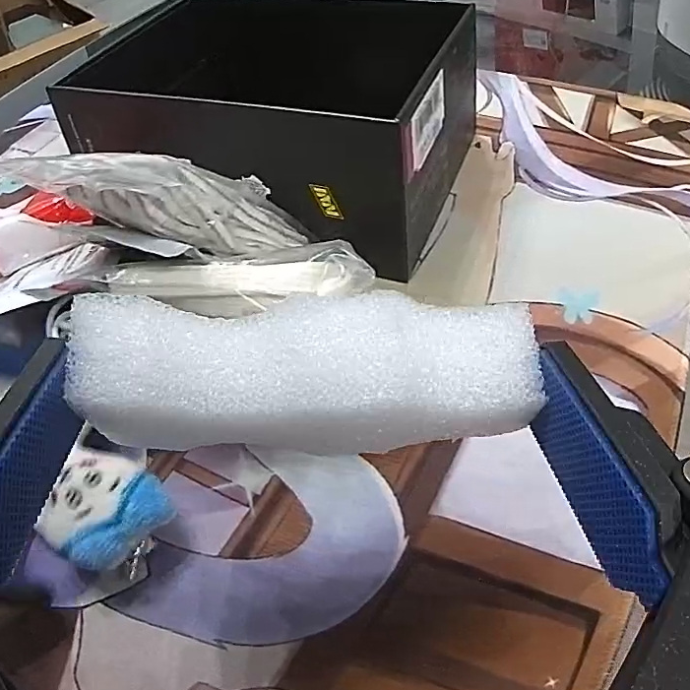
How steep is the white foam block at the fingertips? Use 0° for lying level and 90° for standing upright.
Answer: 4°
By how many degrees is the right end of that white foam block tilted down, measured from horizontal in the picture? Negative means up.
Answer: -1
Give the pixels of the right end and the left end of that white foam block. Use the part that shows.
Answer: (540, 364) and (66, 374)
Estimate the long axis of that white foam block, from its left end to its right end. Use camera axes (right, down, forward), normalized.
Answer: x=1.00, y=-0.03, z=0.00
